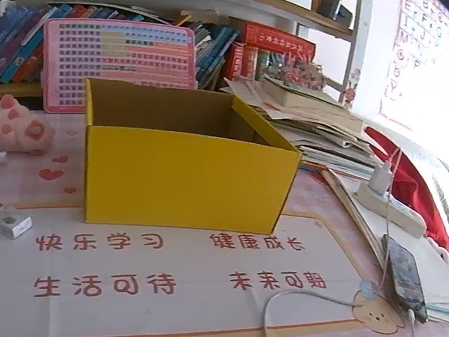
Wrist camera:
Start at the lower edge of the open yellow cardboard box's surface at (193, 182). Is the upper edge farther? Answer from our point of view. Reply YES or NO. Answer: NO
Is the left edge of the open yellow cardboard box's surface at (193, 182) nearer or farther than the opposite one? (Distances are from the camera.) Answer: Nearer
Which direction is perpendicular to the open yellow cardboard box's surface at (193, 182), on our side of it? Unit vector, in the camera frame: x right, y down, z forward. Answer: [0.30, 0.49, -0.82]
